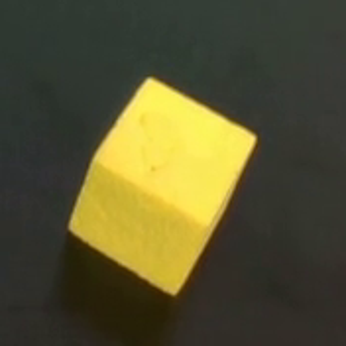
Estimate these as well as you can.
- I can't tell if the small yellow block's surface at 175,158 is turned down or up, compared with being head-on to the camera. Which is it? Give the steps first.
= Normal (right, down, forward): x=0.28, y=-0.57, z=-0.77
Result: Up.
